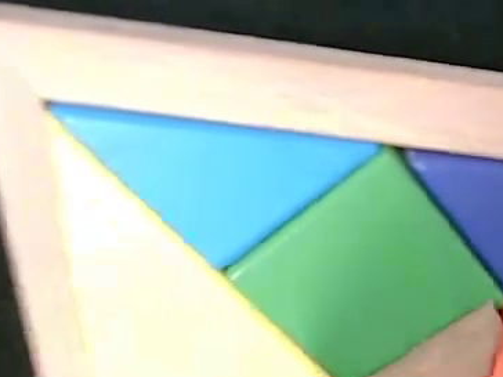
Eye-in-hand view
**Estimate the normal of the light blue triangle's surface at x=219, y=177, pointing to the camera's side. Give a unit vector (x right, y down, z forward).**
x=-0.20, y=0.44, z=-0.87

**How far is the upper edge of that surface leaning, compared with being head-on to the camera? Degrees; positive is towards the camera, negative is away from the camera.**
26

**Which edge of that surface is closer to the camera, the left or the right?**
right

